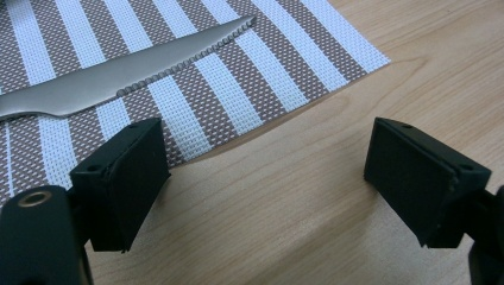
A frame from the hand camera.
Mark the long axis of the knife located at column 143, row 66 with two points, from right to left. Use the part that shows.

column 256, row 22 and column 0, row 120

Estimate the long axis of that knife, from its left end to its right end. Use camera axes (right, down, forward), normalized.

(0.88, -0.43, 0.20)

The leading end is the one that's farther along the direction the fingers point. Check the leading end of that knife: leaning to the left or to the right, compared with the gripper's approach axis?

to the right

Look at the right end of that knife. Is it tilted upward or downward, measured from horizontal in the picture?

upward

